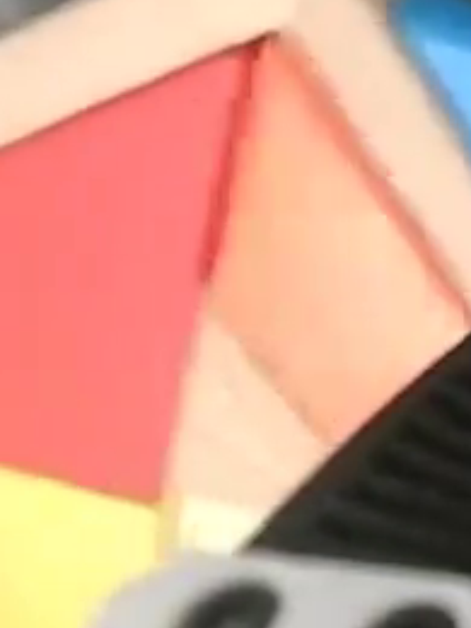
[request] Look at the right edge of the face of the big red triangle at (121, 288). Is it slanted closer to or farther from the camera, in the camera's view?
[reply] Closer
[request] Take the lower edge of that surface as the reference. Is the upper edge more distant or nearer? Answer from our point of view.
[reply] Nearer
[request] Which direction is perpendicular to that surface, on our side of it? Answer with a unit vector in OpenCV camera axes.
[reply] (-0.35, 0.62, -0.70)
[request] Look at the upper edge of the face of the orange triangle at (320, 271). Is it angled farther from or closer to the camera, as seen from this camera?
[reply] Closer
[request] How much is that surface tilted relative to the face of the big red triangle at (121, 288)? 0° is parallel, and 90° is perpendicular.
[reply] 3°
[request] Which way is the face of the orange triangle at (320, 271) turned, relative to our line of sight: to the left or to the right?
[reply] Left
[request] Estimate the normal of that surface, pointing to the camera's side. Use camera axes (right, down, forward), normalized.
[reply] (-0.41, 0.61, -0.68)
